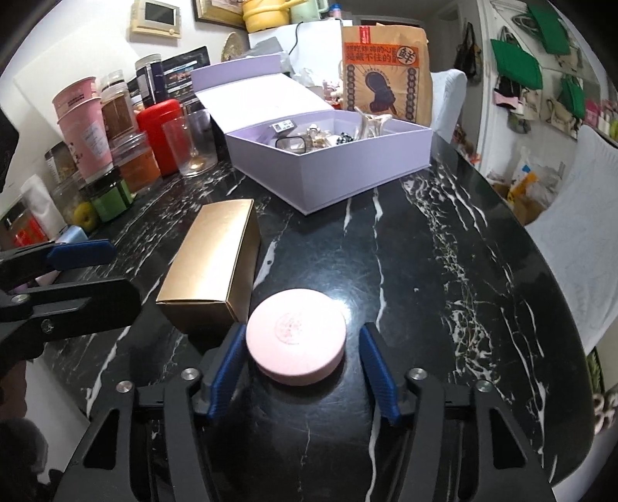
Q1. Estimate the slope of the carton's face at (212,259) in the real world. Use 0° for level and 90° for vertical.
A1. 3 degrees

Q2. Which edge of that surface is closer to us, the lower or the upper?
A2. Lower

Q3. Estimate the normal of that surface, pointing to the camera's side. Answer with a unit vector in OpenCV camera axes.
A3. [-0.04, -0.74, -0.67]

